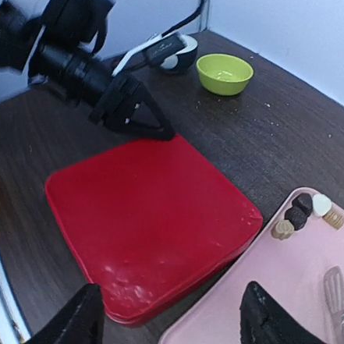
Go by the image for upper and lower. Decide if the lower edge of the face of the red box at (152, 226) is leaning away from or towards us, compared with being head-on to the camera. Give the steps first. Normal (right, down, forward): x=0.04, y=-0.64, z=-0.77
Result: Towards us.
